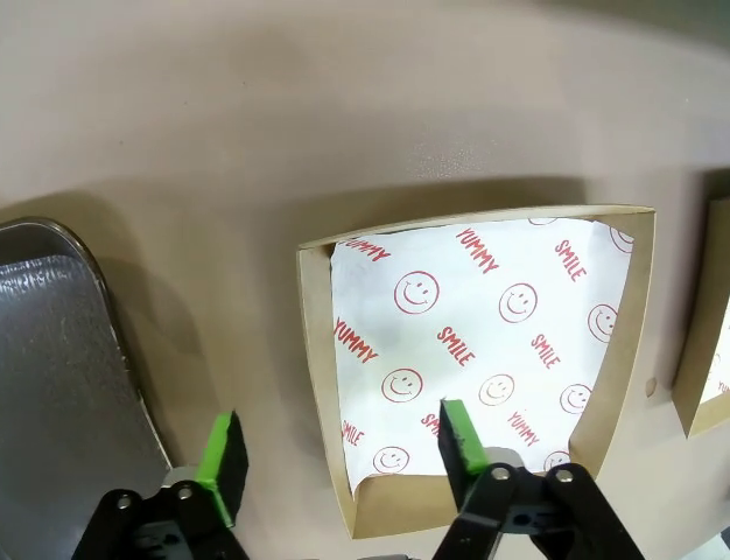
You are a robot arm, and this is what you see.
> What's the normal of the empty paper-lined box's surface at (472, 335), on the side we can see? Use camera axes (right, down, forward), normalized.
(0.07, 0.35, -0.94)
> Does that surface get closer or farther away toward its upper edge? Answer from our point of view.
closer
